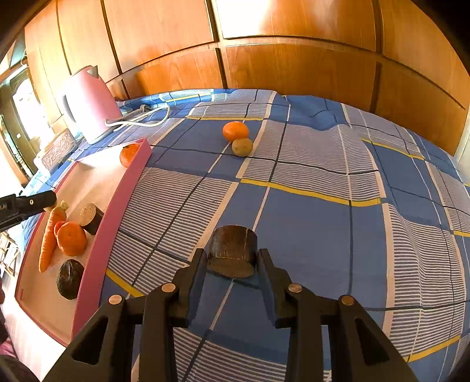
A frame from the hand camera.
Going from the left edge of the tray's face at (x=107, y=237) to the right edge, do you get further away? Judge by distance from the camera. yes
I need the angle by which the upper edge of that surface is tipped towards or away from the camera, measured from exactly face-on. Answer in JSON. {"direction": "none", "degrees": 0}
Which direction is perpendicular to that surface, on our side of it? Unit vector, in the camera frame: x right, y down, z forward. (1.00, -0.06, 0.01)
